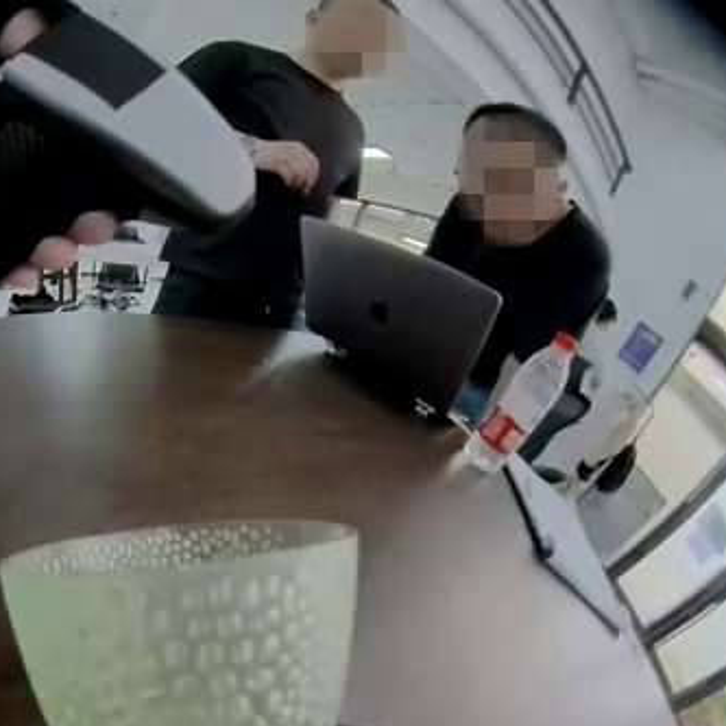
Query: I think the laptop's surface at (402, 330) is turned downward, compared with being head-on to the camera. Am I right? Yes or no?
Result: Yes
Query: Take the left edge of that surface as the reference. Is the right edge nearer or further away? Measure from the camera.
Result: Nearer
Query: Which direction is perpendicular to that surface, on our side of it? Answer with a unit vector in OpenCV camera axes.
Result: [-0.63, 0.44, -0.64]
